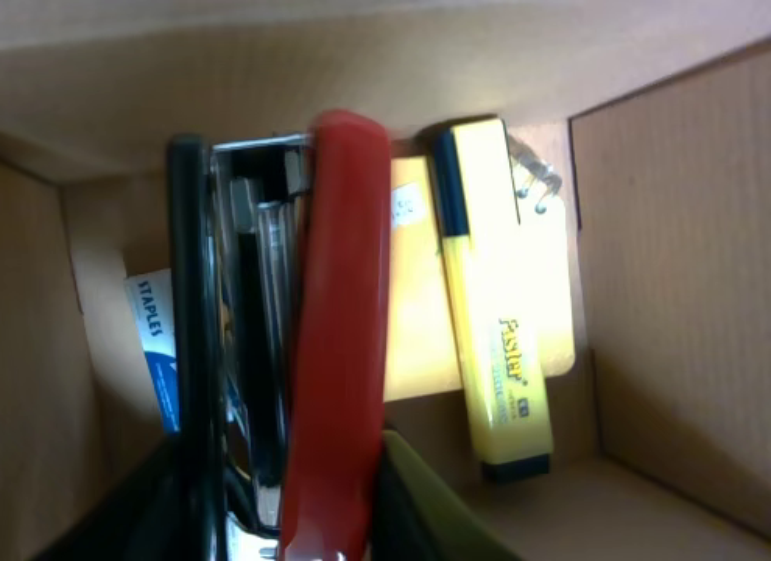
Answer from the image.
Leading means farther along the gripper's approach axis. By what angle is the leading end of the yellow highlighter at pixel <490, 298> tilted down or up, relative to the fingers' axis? Up by 69°.
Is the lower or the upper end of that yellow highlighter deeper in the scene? Lower.
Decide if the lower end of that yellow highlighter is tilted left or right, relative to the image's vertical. Right.
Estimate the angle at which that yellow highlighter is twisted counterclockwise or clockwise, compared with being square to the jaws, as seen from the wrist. Counterclockwise by 12°.
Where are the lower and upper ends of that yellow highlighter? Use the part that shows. <517, 482> and <463, 123>
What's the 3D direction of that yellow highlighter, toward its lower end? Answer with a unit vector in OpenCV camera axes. x=0.16, y=0.98, z=0.13
